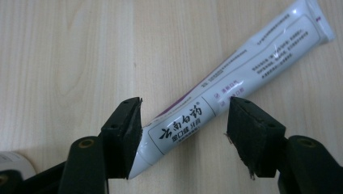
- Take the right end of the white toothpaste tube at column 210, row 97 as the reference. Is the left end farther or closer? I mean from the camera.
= Closer.
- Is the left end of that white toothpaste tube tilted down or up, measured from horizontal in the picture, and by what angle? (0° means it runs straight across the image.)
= 38° down.
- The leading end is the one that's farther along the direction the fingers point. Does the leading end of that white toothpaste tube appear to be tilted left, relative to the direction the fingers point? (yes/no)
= No.
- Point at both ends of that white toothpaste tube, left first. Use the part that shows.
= column 121, row 167 and column 324, row 8
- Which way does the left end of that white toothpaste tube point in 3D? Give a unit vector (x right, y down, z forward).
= (-0.79, 0.59, -0.17)
